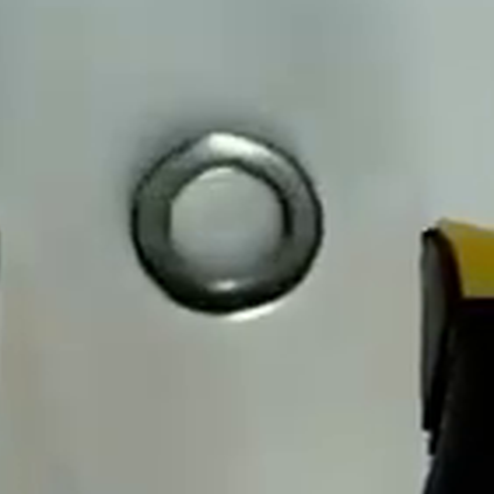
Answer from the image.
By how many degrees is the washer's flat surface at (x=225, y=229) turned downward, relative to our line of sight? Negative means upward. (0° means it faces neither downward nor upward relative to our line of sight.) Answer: 3
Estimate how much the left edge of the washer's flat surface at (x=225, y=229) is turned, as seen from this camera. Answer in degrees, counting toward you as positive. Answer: 1
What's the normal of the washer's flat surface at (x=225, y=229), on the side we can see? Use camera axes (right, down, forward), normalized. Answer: (0.05, 0.08, -1.00)
